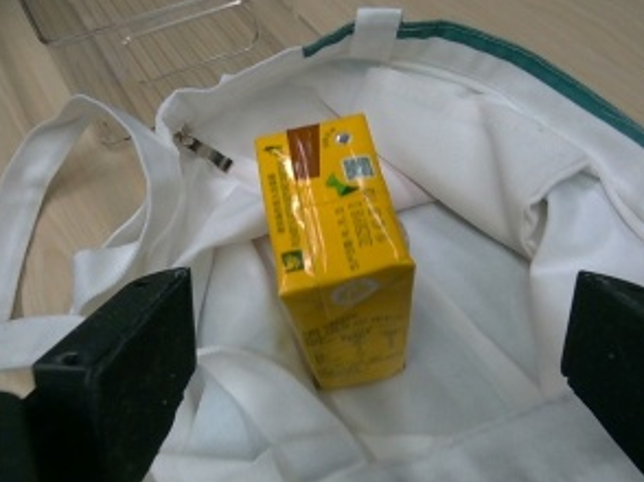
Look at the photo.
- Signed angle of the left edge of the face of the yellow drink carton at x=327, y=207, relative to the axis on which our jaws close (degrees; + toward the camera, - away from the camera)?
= -7
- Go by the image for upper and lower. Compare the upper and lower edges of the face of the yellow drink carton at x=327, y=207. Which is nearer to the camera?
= the lower edge
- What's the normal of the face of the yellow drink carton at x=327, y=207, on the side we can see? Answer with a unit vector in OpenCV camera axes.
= (-0.13, -0.51, -0.85)
